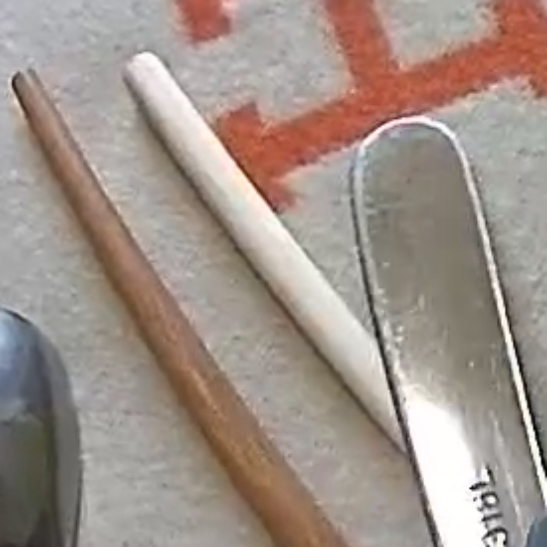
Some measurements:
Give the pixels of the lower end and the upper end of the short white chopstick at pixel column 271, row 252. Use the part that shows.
column 420, row 439 and column 133, row 56
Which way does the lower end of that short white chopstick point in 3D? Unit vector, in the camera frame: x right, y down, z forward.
x=0.55, y=0.72, z=-0.42
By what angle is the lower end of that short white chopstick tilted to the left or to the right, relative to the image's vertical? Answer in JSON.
{"direction": "right", "degrees": 37}
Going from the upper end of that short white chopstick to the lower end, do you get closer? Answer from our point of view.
Yes
